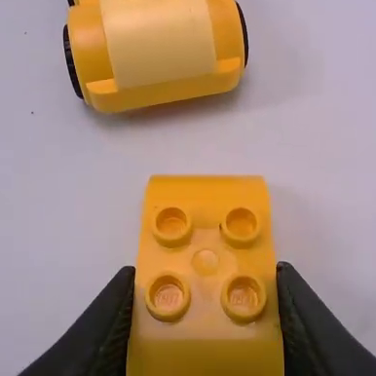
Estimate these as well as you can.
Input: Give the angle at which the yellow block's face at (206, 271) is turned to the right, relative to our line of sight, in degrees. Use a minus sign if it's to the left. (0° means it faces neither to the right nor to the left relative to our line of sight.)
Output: 0
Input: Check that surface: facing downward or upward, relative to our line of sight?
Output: Upward.
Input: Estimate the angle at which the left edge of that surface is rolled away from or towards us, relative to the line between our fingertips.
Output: 0 degrees.
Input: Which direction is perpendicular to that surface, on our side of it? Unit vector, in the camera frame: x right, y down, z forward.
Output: (-0.05, -0.49, -0.87)
